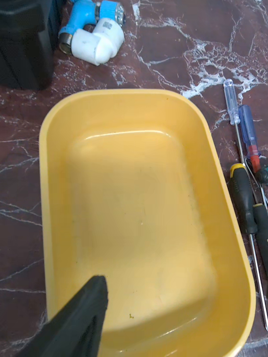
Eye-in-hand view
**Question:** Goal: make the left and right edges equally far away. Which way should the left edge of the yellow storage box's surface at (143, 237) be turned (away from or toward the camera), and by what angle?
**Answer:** Turn it away from the camera by 8°

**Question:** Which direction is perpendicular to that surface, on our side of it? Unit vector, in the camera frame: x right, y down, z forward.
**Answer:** x=0.09, y=-0.29, z=-0.95

